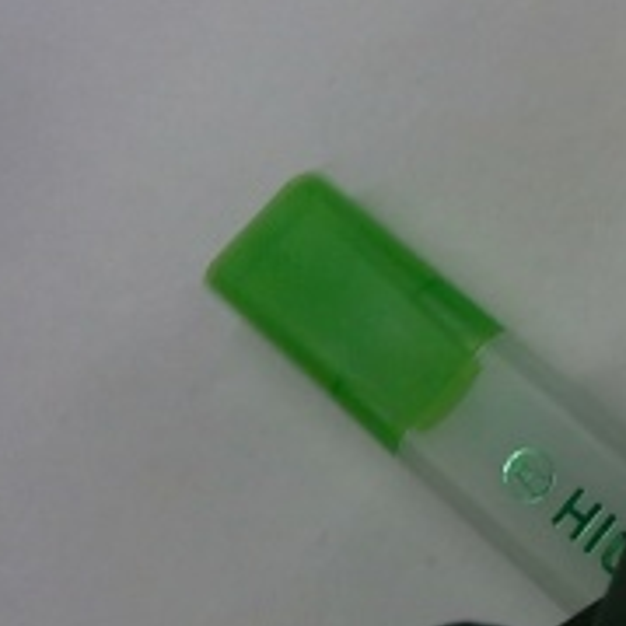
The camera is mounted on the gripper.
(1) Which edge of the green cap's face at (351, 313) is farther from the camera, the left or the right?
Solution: the left edge
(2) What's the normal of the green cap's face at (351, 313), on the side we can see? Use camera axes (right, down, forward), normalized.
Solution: x=-0.41, y=-0.21, z=-0.89
